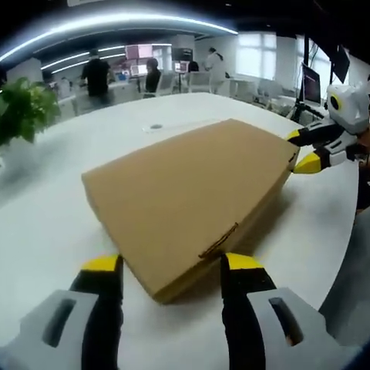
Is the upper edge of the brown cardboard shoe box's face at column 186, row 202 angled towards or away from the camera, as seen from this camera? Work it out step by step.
Normal (right, down, forward): [0.01, -0.74, -0.67]
Result: away from the camera
